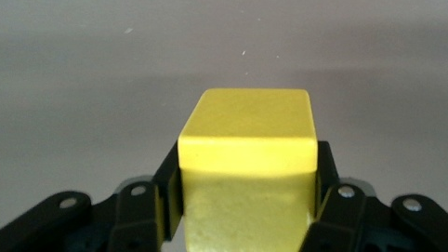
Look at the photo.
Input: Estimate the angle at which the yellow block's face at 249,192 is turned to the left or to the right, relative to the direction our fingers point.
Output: 0°
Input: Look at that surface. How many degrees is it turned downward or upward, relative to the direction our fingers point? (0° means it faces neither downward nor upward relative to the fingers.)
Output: 1° down
